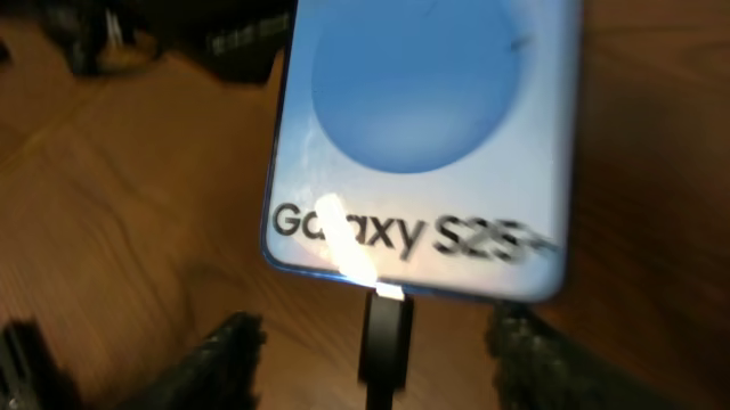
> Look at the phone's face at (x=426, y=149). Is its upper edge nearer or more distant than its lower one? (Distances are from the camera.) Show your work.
Normal (right, down, forward): (-0.29, -0.15, -0.94)
Result: More distant
